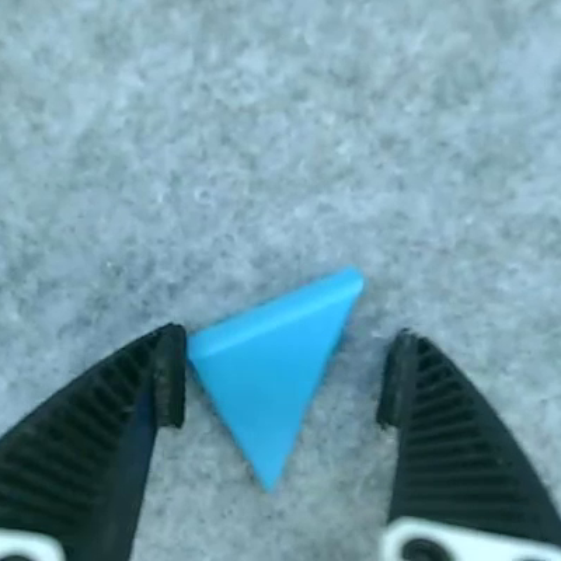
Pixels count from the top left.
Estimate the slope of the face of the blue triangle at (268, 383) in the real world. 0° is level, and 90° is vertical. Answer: 1 degree
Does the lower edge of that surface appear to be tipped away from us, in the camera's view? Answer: yes
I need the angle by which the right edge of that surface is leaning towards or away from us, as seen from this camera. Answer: towards us by 1 degree
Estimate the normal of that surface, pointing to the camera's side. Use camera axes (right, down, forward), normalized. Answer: x=0.01, y=0.41, z=-0.91
